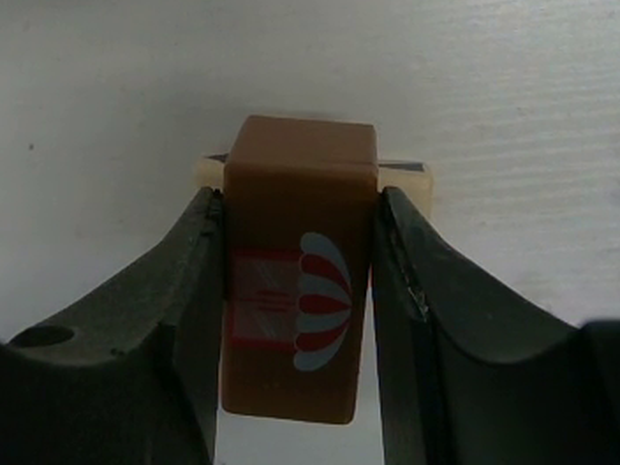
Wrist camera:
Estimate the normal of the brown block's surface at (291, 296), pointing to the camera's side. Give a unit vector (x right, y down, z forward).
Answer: [-0.09, 0.43, -0.90]
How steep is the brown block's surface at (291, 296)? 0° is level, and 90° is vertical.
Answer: 5°
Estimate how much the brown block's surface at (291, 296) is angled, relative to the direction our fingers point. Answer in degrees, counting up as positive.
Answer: 34
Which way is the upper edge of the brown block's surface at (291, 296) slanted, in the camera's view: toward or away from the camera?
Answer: toward
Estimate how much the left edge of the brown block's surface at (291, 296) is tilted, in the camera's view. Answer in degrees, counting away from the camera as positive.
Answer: 7
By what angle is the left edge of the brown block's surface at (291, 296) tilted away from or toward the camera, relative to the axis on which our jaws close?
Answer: away by 5°
